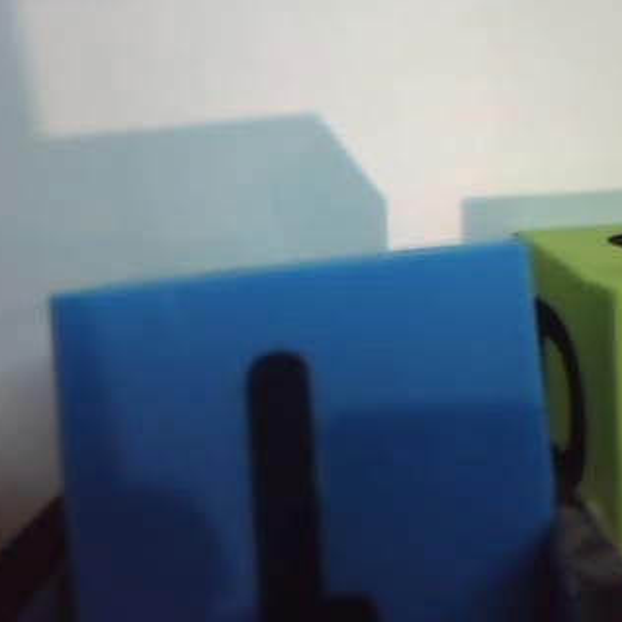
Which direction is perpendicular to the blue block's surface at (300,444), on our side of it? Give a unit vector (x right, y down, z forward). [0.06, 0.06, -1.00]
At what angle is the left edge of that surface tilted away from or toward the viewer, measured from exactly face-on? toward the viewer by 3°
